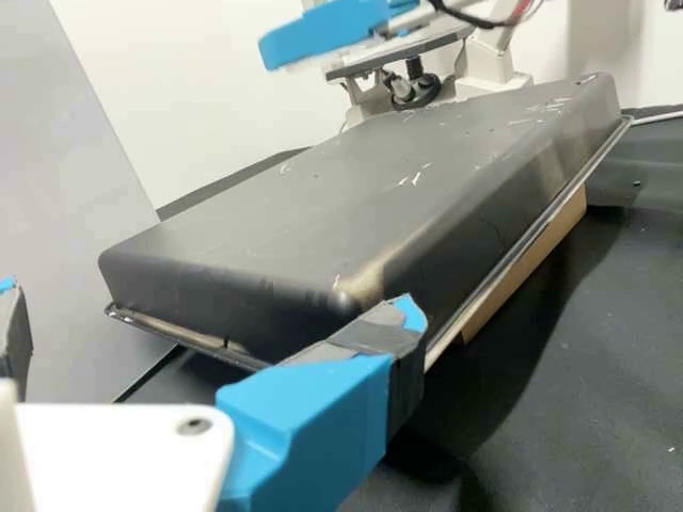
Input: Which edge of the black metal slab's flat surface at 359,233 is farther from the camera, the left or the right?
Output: the left edge
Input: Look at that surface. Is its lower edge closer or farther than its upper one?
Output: closer
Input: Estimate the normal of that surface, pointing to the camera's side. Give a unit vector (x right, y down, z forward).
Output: [-0.29, -0.87, -0.40]
